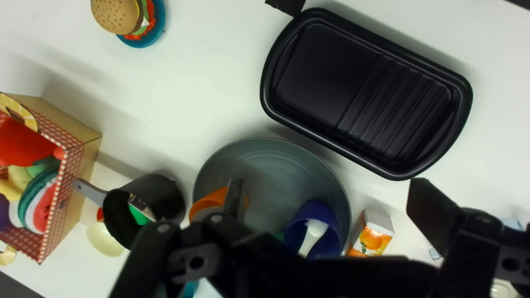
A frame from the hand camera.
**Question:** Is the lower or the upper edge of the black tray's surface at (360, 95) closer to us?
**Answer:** Upper.

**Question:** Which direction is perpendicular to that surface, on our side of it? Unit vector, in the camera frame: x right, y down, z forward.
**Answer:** x=-0.27, y=0.31, z=-0.91

